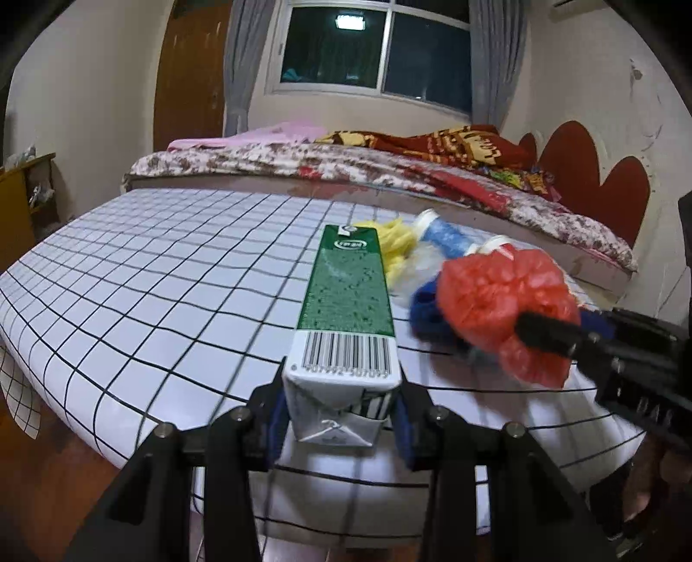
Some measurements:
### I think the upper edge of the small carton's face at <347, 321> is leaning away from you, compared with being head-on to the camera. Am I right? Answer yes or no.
Yes.

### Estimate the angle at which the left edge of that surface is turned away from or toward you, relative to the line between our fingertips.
Toward me by 2°.

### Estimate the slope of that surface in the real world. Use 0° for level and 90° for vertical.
5°.

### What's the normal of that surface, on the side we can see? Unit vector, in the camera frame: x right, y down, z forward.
(0.06, -0.84, -0.55)

